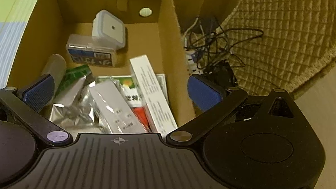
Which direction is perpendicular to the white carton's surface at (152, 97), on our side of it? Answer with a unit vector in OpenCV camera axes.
x=0.12, y=-0.38, z=-0.92
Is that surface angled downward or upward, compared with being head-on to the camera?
Up
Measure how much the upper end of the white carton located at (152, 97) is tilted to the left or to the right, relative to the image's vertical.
22 degrees left
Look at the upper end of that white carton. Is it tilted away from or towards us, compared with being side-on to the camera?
Away
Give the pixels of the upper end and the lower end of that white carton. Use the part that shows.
(135, 56) and (168, 137)
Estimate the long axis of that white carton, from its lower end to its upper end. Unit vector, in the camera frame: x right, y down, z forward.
x=-0.40, y=-0.87, z=0.29
